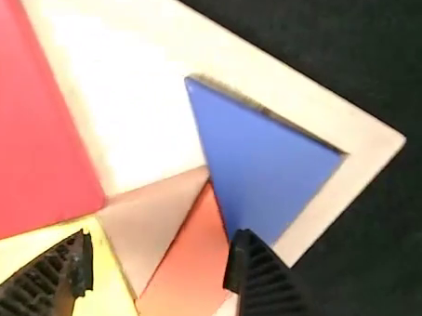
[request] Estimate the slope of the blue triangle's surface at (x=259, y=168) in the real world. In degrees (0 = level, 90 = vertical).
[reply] 2 degrees
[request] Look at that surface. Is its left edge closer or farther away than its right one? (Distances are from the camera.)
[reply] Closer
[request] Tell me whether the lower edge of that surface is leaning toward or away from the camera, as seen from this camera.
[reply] Away from the camera
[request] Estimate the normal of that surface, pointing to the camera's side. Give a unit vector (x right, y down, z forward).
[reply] [0.13, 0.41, -0.90]
